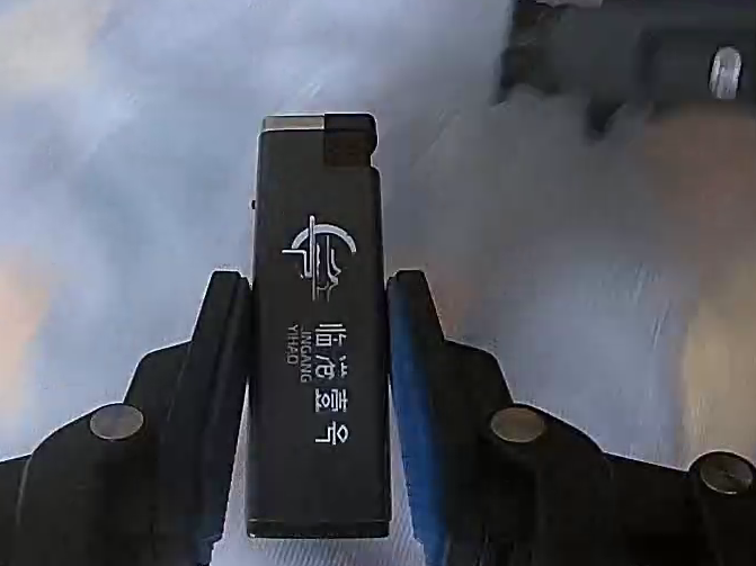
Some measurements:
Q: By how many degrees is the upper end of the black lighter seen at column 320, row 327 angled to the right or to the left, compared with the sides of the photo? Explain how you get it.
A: Ends: upper column 319, row 113; lower column 320, row 540
Result: 0 degrees
